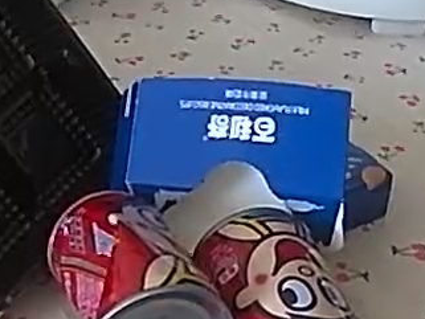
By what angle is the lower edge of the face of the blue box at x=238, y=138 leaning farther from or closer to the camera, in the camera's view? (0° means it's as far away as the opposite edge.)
Closer by 15 degrees
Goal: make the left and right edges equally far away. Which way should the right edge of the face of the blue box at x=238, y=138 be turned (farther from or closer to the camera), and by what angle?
Turn it farther from the camera by 8 degrees
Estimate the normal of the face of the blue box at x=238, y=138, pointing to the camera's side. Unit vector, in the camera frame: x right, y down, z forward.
(-0.16, -0.23, -0.96)
